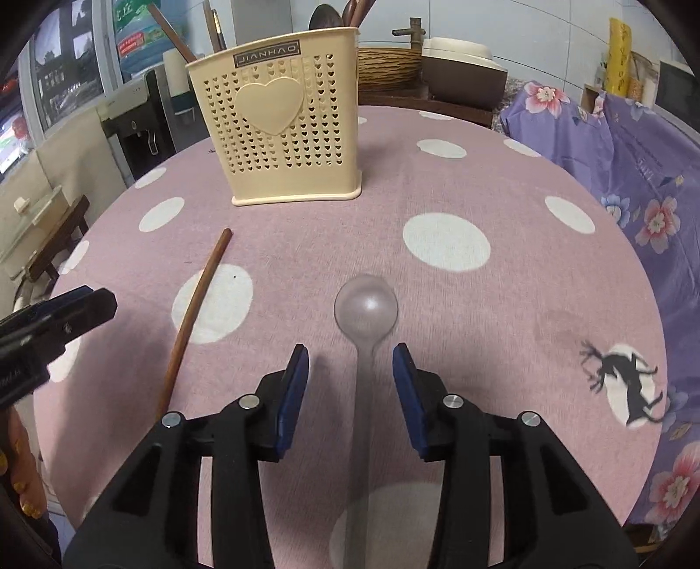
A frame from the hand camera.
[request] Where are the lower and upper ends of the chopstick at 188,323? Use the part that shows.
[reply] 160,422 and 229,229
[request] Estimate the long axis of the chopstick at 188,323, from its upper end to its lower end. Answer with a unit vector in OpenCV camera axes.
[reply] [-0.03, 0.78, -0.63]
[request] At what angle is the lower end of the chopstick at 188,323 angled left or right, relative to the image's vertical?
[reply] 20 degrees left.
